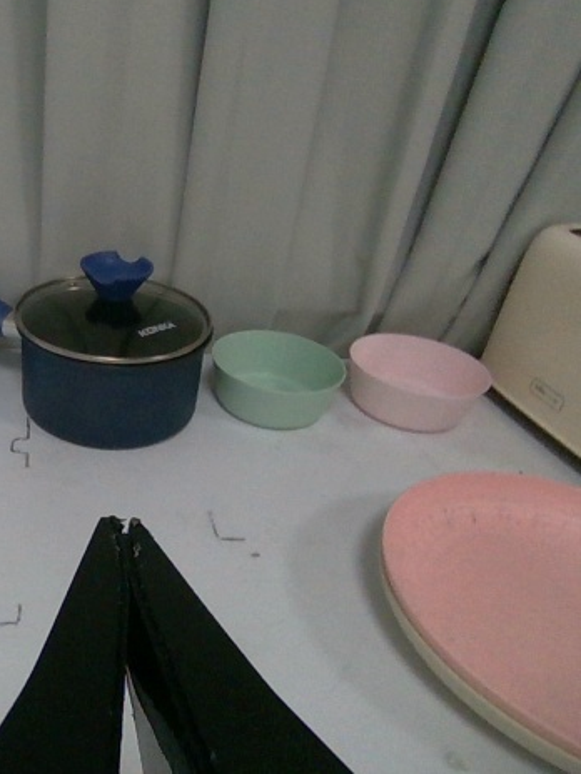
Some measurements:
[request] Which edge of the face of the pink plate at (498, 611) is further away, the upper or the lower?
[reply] Upper.
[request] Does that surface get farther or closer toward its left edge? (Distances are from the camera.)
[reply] Closer.
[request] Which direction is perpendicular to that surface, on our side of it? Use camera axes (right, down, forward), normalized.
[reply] [0.21, -0.86, -0.47]
